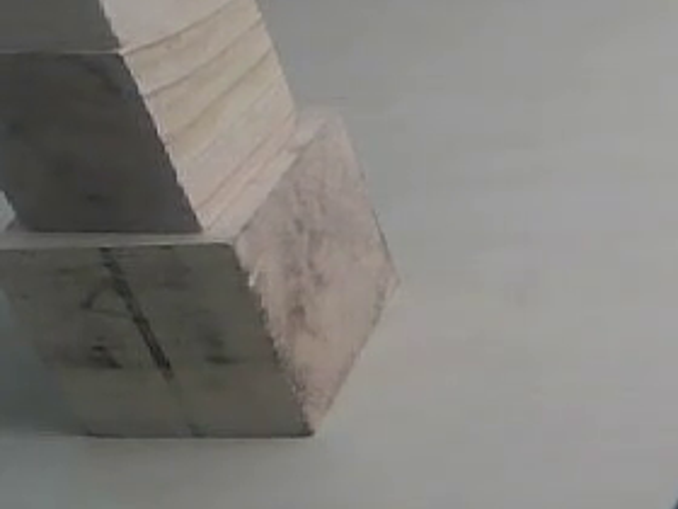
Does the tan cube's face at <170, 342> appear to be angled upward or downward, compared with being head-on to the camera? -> down
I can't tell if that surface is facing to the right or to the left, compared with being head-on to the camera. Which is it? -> left
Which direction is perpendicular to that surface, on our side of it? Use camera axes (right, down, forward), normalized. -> (-0.32, 0.64, -0.70)
